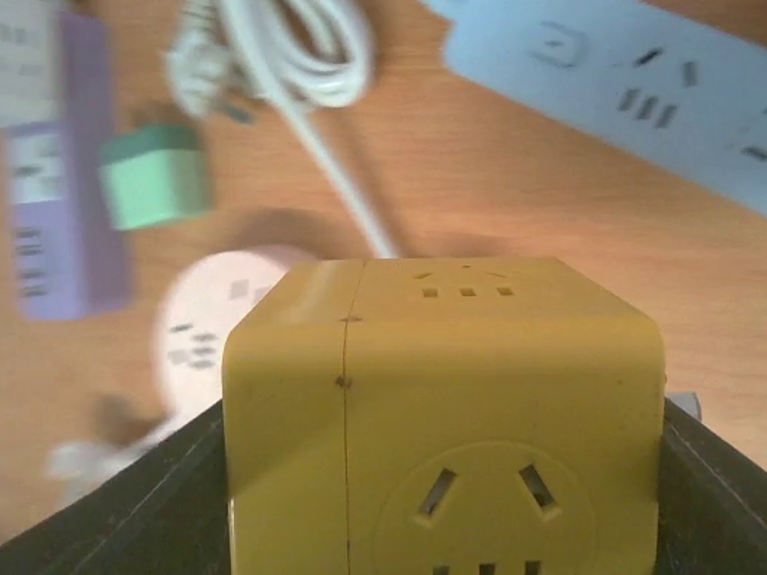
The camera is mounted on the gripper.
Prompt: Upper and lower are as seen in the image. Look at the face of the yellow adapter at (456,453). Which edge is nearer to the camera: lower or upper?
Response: the upper edge

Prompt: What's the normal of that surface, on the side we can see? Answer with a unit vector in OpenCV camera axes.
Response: (-0.05, 0.19, -0.98)

